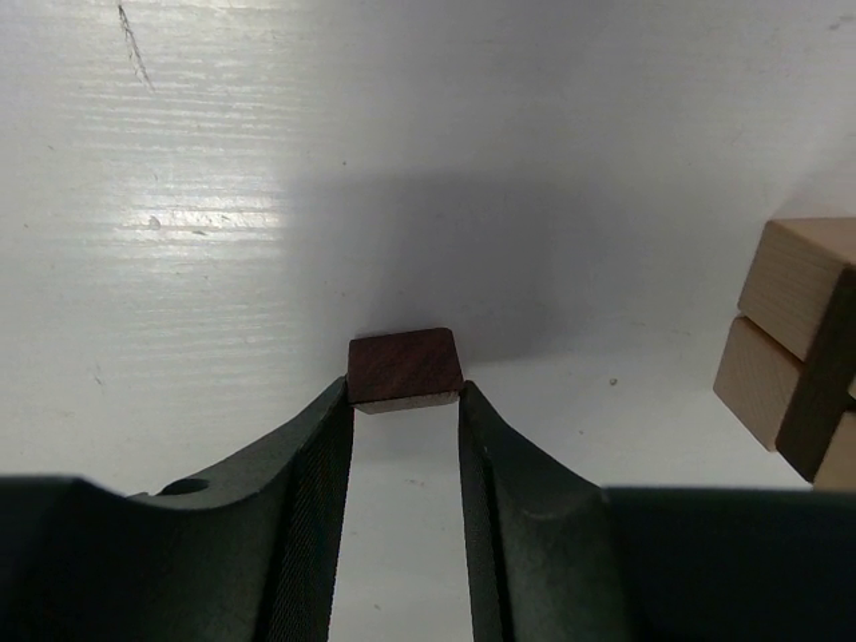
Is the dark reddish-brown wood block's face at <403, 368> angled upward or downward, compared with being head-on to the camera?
up

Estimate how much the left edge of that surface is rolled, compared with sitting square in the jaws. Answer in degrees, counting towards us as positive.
-4

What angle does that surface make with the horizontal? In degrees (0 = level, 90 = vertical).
86 degrees

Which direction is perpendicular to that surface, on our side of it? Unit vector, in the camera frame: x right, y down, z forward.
(-0.06, -0.81, -0.58)

